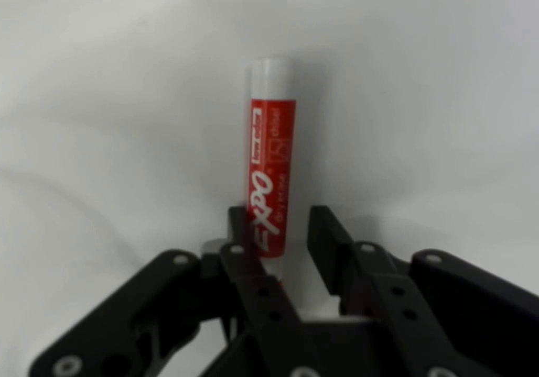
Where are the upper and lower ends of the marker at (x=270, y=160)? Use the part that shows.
(x=272, y=58) and (x=269, y=258)
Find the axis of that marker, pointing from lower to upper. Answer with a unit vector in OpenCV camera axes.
x=0.02, y=-0.98, z=-0.22
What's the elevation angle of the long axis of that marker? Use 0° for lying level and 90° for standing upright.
4°.
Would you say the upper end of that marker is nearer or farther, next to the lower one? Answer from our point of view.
Nearer.
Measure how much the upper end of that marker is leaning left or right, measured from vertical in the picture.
Right by 1°.
